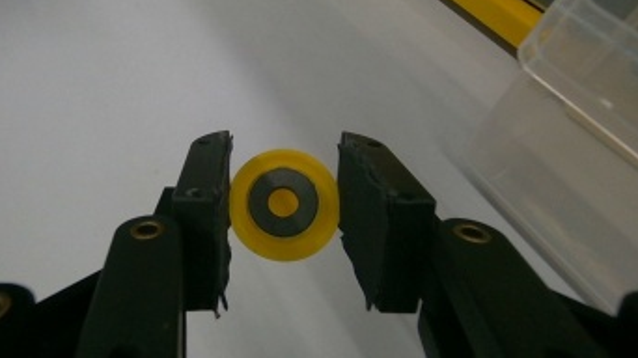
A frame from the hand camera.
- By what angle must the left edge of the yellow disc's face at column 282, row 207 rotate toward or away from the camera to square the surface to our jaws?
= 0°
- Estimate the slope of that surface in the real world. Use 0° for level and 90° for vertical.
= 20°
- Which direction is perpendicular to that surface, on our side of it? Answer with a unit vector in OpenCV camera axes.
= [0.18, -0.08, -0.98]
